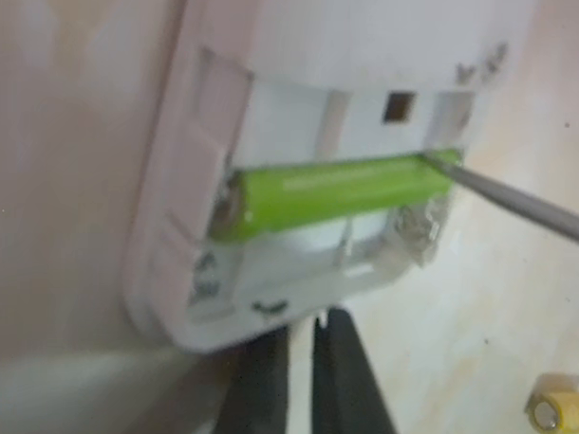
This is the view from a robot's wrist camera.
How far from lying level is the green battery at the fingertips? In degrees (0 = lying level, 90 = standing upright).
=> 5°
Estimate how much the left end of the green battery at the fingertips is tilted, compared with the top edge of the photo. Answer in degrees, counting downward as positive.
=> 10
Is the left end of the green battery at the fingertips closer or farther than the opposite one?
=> Closer
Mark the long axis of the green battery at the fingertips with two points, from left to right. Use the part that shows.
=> (207, 213) and (462, 168)
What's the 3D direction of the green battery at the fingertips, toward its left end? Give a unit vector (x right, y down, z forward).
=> (-0.79, 0.14, -0.59)
